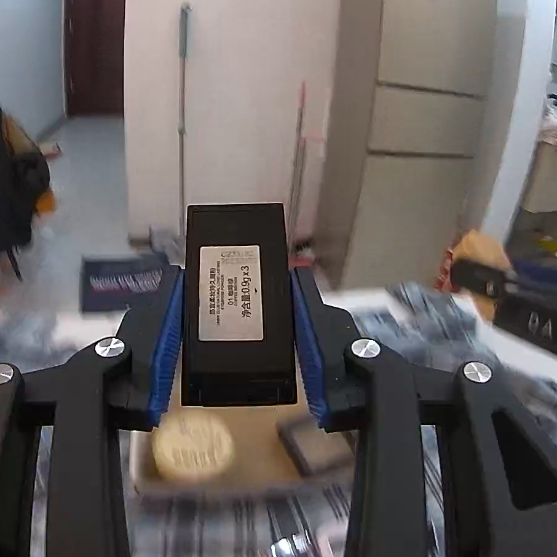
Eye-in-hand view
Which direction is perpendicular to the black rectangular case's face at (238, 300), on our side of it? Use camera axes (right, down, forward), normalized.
(0.04, -0.41, -0.91)
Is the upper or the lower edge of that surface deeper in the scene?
Upper
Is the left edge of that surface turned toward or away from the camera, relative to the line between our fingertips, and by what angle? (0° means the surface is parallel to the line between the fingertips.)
4° away
